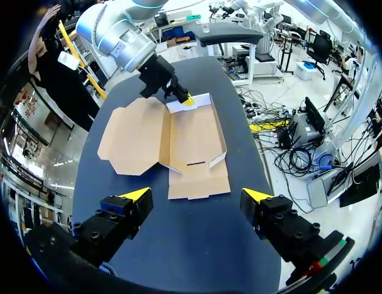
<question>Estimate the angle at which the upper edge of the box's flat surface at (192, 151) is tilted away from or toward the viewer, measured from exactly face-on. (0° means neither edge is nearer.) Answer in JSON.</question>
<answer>{"direction": "away", "degrees": 27}</answer>
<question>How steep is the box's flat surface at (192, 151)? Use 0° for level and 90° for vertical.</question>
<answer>0 degrees</answer>
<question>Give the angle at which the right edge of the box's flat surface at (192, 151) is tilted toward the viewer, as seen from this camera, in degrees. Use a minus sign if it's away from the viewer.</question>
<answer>14</answer>
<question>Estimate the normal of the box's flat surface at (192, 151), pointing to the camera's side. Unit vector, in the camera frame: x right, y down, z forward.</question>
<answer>x=-0.22, y=-0.47, z=-0.86</answer>
